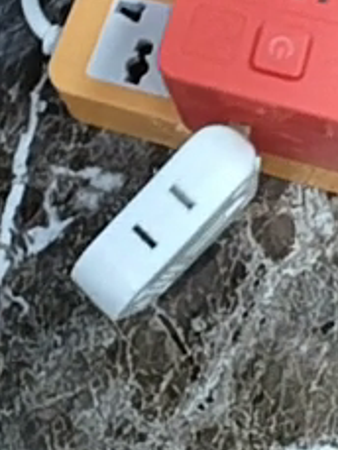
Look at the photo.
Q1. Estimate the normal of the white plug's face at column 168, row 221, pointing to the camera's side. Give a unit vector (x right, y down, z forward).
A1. (-0.14, -0.05, -0.99)

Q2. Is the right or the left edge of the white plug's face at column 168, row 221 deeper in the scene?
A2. left

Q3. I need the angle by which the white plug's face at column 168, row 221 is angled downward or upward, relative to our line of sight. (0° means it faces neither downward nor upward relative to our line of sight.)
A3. 3° up

